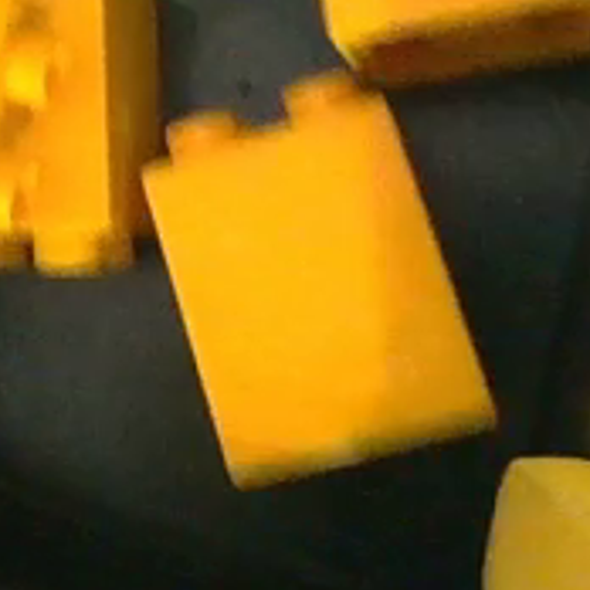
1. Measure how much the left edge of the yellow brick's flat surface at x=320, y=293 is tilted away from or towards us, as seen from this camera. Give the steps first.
Normal (right, down, forward): [-0.13, 0.04, -0.99]
Result: 6 degrees away from us
